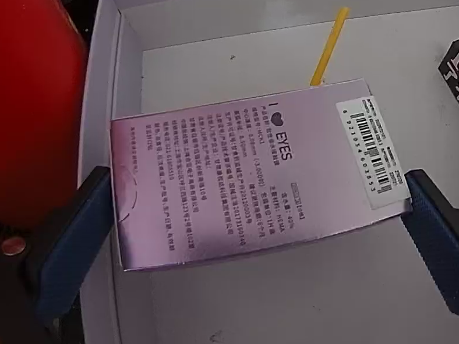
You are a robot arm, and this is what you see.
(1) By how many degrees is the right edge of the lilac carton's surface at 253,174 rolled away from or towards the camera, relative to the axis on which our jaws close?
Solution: 0°
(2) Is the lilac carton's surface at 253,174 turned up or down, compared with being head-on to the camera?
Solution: Up
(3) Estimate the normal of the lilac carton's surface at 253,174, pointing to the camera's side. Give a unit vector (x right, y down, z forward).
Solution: x=-0.05, y=-0.26, z=-0.96
